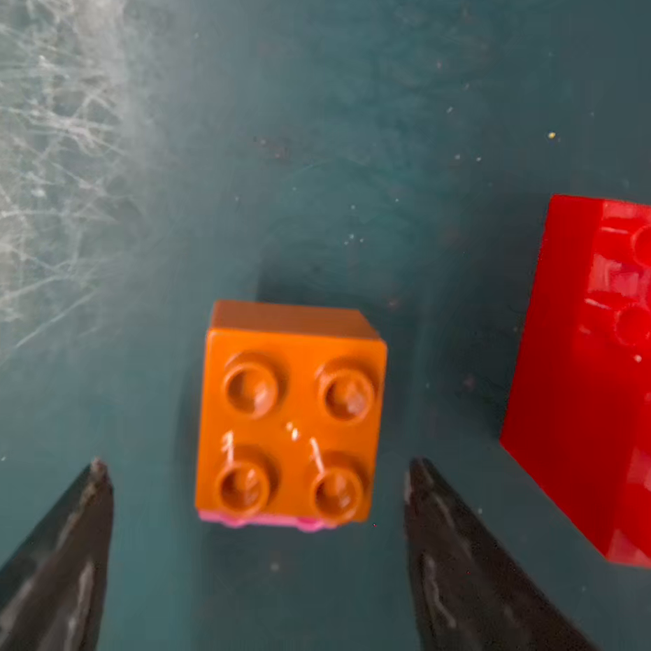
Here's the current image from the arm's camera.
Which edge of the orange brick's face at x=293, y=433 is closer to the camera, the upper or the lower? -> upper
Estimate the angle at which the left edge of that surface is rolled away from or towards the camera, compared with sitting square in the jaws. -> 3° towards
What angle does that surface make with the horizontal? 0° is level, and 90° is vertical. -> 4°
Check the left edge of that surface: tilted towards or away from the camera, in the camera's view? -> towards
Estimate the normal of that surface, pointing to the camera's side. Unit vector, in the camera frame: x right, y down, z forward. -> x=0.20, y=0.21, z=-0.96
